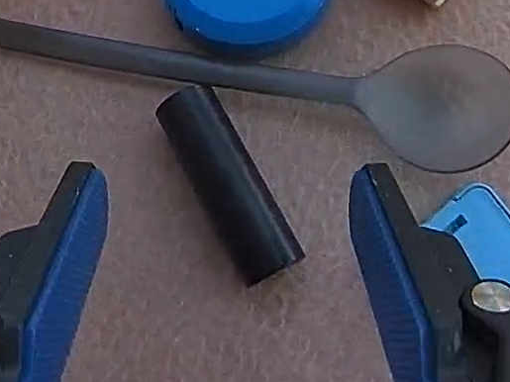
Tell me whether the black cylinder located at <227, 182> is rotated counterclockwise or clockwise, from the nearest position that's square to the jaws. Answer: Counterclockwise
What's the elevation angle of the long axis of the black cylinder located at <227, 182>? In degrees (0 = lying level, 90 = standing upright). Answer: 2°
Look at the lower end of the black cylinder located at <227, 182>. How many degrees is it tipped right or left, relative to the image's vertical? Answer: 26° right
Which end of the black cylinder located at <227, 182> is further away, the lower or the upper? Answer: Upper
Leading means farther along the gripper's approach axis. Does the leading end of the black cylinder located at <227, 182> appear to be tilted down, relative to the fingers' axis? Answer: No
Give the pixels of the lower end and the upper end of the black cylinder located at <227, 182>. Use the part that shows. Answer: <273, 274> and <182, 89>
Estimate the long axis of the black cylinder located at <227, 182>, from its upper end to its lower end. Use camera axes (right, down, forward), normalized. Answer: (0.44, 0.88, -0.15)
